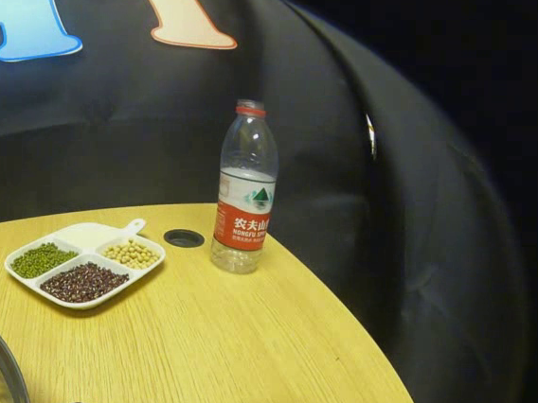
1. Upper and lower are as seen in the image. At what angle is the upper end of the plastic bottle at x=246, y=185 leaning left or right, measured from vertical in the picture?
7° right.
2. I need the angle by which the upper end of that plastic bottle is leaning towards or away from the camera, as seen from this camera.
5° towards.
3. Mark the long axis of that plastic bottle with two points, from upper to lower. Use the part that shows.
x=249, y=100 and x=229, y=271
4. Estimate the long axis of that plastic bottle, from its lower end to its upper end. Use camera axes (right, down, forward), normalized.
(0.21, -0.97, -0.12)
